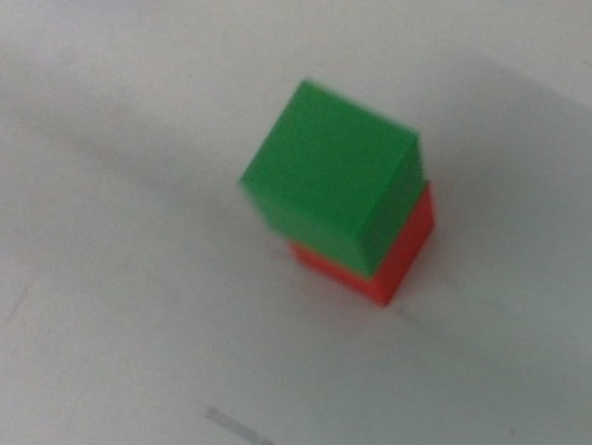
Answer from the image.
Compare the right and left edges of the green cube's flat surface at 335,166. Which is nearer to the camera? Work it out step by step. Normal (right, down, forward): (-0.25, -0.33, -0.91)
Result: right
